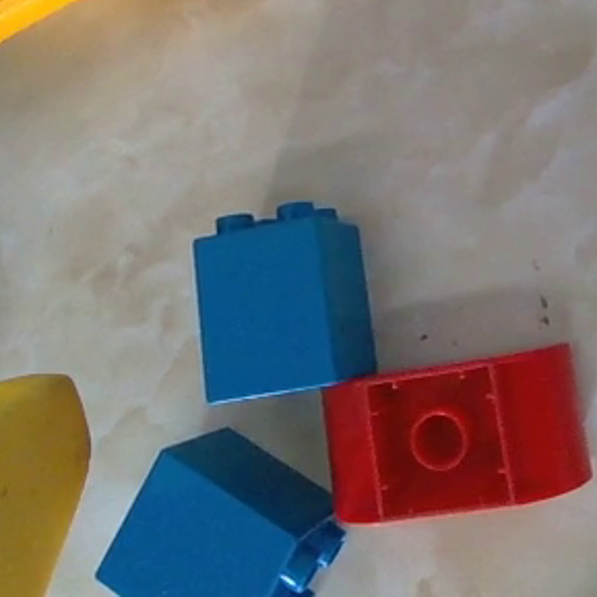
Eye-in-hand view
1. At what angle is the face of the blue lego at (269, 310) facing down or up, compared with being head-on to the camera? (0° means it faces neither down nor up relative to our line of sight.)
0°
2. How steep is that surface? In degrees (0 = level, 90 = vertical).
1°
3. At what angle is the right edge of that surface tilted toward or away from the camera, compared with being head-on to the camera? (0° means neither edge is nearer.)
24° toward the camera
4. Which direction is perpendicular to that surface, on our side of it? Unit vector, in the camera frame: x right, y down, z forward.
(-0.38, -0.01, -0.92)
